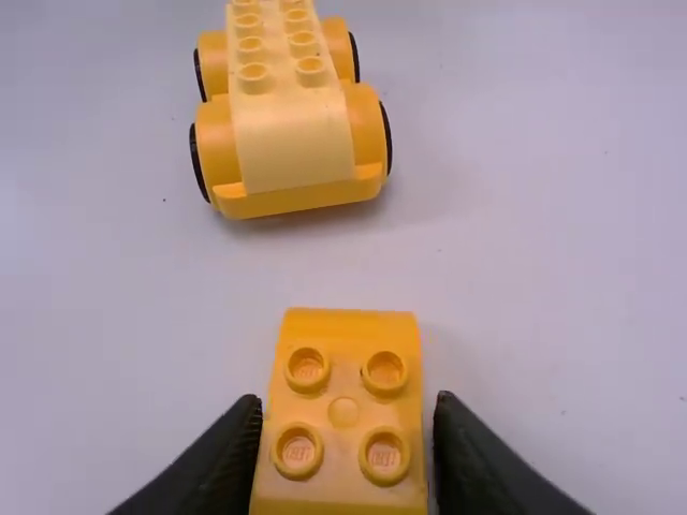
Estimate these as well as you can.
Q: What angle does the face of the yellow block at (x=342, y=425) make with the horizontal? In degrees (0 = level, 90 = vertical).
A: 4 degrees
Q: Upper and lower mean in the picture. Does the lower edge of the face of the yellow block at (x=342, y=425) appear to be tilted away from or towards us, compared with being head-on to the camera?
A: Towards
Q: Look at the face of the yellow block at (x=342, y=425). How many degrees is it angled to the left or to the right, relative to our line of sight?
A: 0 degrees
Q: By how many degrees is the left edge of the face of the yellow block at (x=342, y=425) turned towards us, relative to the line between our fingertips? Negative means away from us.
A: 1
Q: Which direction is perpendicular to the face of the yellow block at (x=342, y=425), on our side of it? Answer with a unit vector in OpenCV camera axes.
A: [0.00, -0.54, -0.84]
